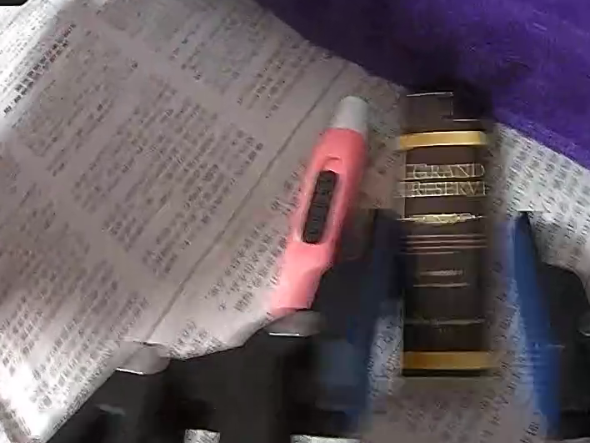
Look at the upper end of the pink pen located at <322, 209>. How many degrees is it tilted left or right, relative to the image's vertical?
18 degrees right

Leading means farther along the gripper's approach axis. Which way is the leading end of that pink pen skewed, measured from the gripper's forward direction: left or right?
right

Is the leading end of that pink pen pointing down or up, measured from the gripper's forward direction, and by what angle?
36 degrees up

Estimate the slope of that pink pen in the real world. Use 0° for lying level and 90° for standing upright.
6 degrees

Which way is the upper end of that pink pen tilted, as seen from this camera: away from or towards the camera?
away

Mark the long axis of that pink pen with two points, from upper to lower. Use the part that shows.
<360, 98> and <286, 321>

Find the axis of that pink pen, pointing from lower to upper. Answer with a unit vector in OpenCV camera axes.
[0.32, -0.88, 0.34]

